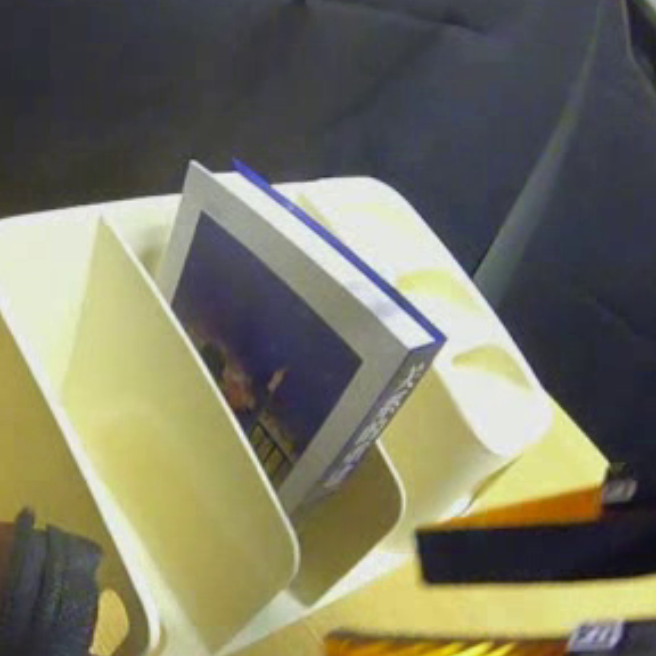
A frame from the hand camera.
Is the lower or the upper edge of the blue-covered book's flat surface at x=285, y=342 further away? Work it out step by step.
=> Normal (right, down, forward): (-0.66, 0.16, -0.73)
Result: The lower edge.
